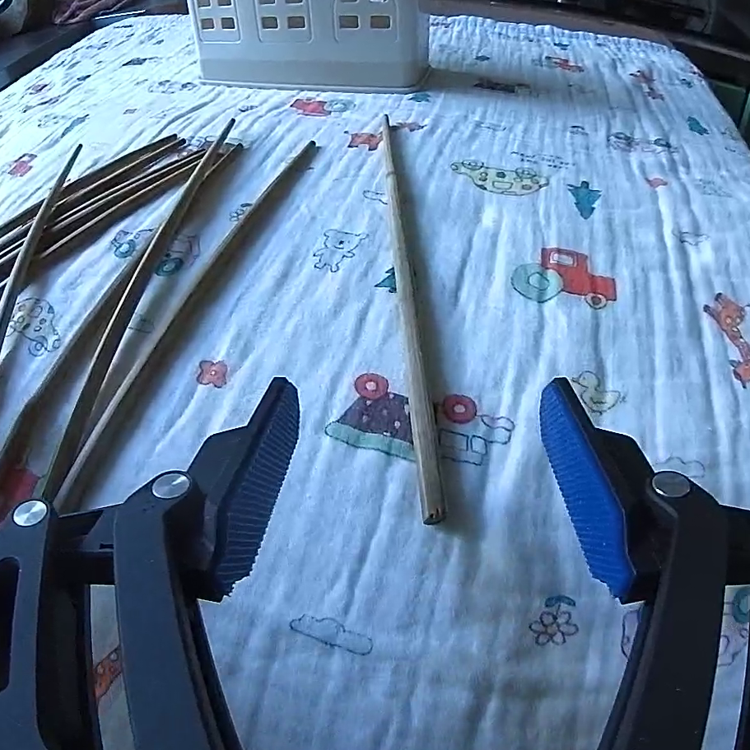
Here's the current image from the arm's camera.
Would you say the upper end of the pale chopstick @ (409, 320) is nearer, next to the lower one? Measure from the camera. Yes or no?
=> No.
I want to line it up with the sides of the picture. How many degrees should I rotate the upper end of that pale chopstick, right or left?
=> Turn it 7 degrees right.
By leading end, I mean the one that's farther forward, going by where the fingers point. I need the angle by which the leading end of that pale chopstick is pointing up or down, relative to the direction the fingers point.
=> 27 degrees up.
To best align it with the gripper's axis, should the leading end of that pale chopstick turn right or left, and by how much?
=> Turn it 7 degrees right.
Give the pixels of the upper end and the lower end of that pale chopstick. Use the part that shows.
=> (384, 115) and (435, 523)
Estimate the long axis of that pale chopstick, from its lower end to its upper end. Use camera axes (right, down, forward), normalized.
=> [-0.05, -0.82, 0.57]
